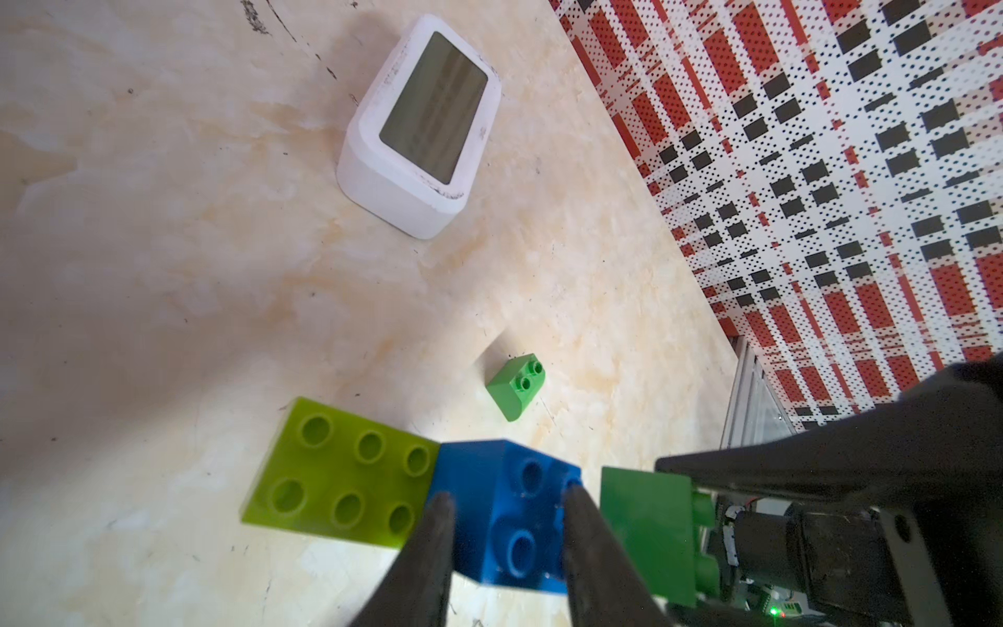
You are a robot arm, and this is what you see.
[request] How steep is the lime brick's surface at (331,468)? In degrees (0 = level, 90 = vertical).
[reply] 3°.
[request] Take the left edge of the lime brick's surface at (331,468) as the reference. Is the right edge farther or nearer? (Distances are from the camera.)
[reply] Farther.
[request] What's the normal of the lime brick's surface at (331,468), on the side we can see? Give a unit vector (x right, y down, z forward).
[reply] [0.56, -0.26, -0.79]
